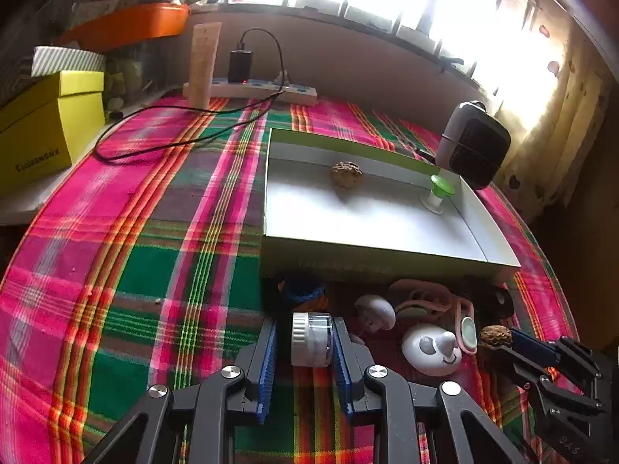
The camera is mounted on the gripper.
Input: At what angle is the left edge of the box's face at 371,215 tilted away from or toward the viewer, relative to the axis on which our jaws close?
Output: toward by 11°
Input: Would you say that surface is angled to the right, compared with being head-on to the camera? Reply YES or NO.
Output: YES
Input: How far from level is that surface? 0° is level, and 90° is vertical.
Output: 1°
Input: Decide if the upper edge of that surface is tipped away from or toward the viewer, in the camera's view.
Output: away
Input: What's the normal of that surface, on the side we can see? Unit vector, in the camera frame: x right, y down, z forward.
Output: x=0.22, y=-0.68, z=-0.70
